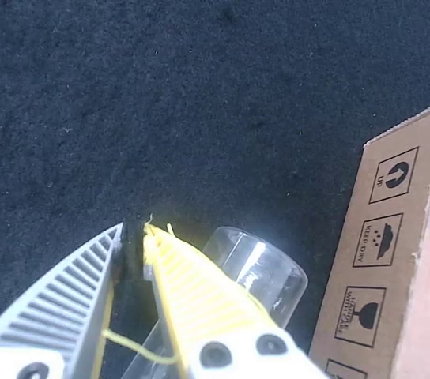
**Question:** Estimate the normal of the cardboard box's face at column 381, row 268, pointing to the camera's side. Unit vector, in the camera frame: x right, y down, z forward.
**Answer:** x=-0.91, y=-0.40, z=-0.12

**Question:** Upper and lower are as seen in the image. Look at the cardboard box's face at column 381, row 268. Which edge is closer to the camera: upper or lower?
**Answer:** Lower

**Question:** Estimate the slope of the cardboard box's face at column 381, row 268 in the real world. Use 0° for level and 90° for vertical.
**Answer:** 87 degrees

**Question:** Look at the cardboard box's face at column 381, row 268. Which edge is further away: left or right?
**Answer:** Left

